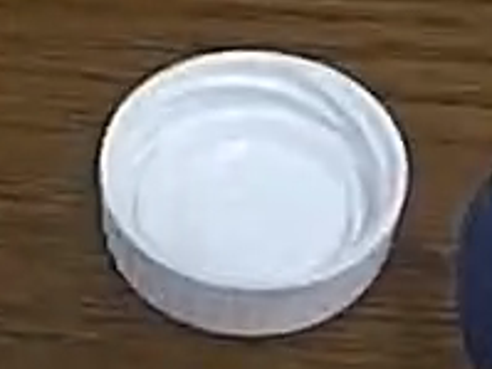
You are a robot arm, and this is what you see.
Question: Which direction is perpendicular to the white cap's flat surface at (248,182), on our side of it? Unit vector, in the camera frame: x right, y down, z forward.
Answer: [0.07, -0.59, -0.80]

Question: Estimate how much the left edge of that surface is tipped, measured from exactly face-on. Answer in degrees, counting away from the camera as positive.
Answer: -5

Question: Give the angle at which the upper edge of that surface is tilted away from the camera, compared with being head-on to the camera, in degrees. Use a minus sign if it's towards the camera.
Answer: 36

